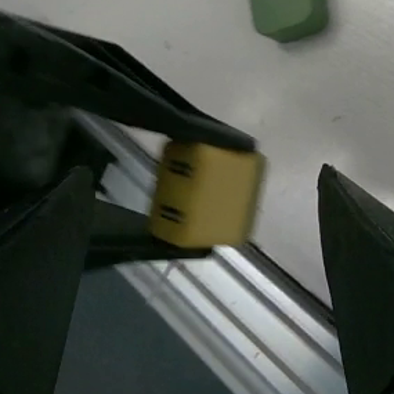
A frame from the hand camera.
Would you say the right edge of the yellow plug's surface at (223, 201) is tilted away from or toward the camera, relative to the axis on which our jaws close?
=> away from the camera
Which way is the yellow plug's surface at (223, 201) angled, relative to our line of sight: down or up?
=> down
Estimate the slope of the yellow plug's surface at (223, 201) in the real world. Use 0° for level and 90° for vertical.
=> 77°
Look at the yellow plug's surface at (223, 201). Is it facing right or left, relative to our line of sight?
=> right
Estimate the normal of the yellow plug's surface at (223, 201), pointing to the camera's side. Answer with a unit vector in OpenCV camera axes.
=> (0.63, 0.28, -0.73)
